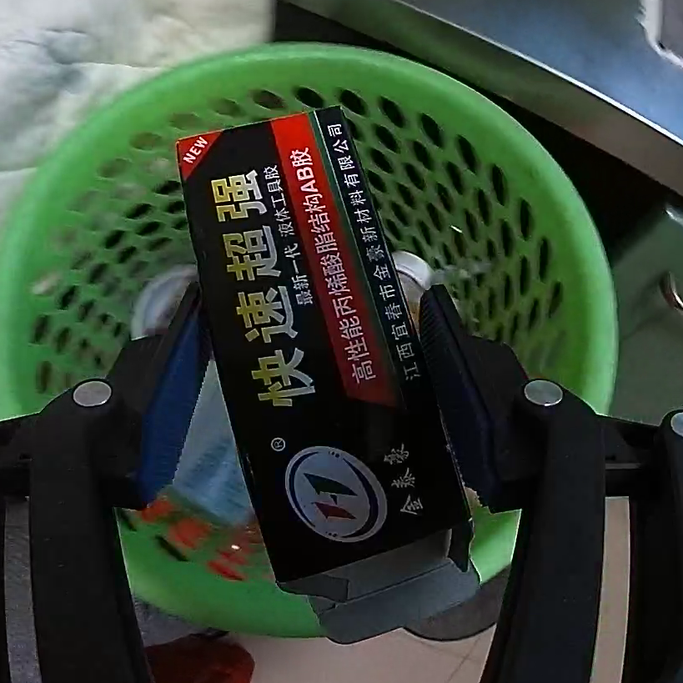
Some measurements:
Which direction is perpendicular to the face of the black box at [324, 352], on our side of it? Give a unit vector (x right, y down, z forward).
x=0.09, y=-0.13, z=-0.99
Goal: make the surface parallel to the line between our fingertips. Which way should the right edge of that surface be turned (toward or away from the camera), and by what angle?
Turn it toward the camera by 2°.
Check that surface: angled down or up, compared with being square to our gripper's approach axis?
Up.
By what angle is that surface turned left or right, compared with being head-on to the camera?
Right by 3°.
